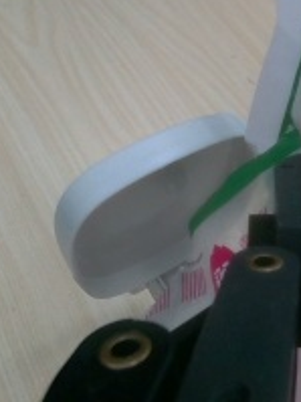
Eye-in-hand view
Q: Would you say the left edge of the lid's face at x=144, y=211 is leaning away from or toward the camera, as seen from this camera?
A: toward
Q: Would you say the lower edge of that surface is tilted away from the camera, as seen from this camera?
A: yes
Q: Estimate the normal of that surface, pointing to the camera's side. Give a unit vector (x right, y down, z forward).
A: x=0.52, y=0.74, z=-0.43
